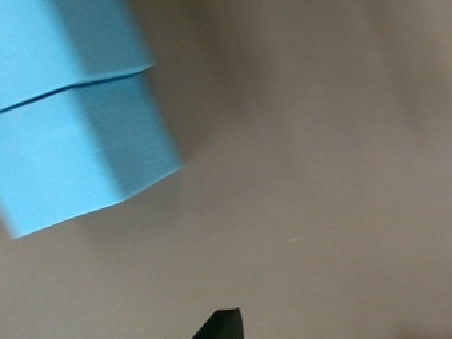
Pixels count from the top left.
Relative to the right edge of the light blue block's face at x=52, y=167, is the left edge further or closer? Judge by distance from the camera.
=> further
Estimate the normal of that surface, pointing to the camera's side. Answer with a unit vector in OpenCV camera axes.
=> x=-0.36, y=0.25, z=-0.90
